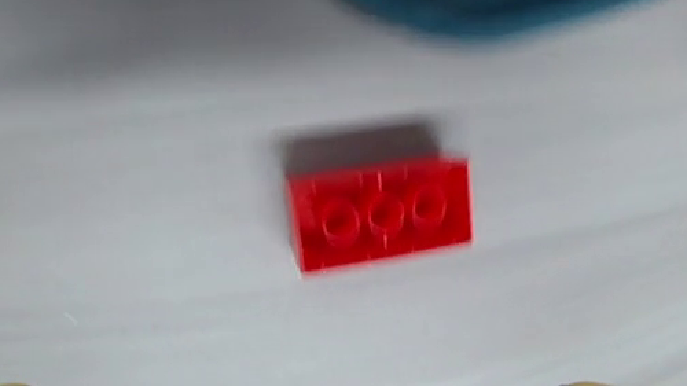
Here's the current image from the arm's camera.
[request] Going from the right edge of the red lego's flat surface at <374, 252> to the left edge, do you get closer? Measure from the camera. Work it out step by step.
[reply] Normal (right, down, forward): [0.24, 0.14, -0.96]
Result: Yes
